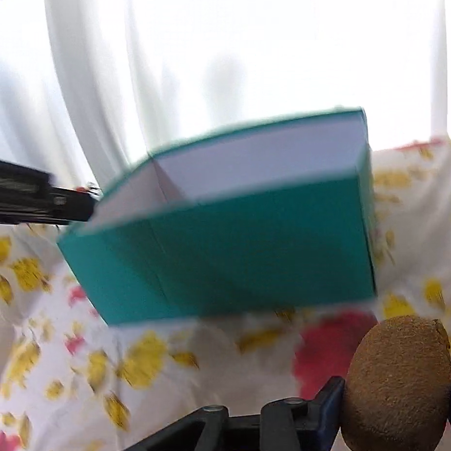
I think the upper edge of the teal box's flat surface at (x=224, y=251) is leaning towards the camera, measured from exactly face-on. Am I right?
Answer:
Yes.
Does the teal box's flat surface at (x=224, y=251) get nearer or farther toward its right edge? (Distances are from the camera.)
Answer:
Nearer.
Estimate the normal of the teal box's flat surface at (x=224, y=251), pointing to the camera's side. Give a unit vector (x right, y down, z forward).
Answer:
(-0.29, 0.52, -0.80)
